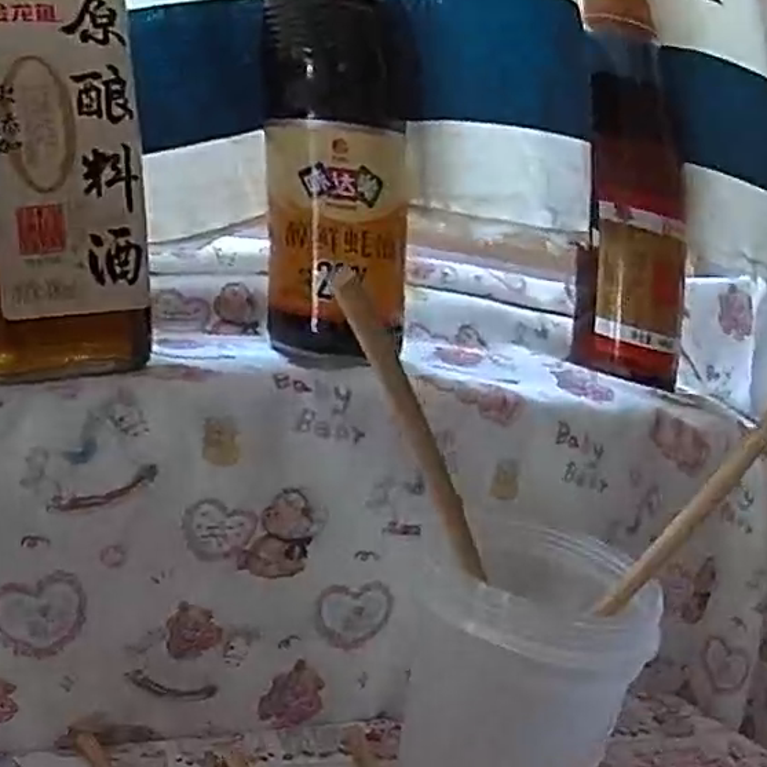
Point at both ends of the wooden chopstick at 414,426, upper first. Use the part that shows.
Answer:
339,275 and 476,582
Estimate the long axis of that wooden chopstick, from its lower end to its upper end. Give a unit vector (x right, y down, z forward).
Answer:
x=-0.35, y=-0.75, z=-0.57
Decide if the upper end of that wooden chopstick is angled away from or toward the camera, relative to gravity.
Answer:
toward
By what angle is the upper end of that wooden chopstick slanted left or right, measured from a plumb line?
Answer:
26 deg left
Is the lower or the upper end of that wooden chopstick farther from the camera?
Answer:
lower
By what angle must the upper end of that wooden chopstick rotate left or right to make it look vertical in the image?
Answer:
turn it 24 deg right
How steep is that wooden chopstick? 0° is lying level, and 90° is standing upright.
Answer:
52 deg
